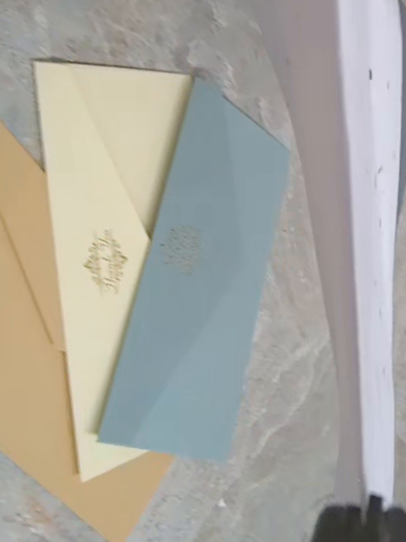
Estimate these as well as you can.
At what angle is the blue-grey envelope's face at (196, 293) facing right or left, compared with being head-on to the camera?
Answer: 40 degrees right
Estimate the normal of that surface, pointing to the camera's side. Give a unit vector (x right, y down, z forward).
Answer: [0.64, 0.01, -0.77]
